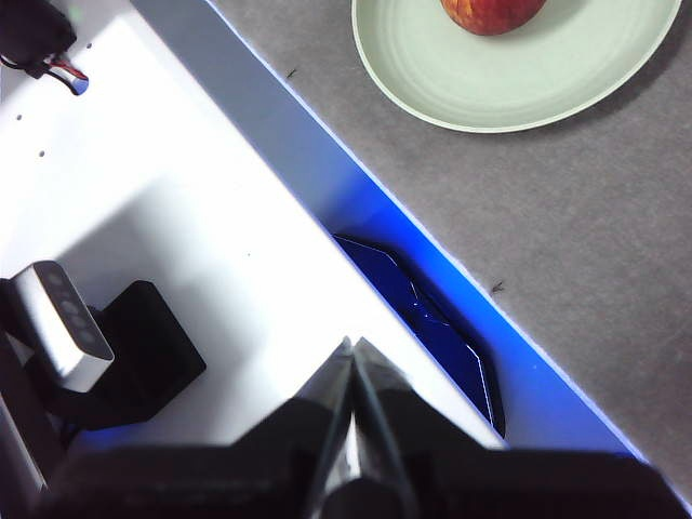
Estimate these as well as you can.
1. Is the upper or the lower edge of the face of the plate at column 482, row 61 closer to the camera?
Lower
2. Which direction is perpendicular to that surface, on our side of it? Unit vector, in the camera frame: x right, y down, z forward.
[-0.31, -0.19, -0.93]
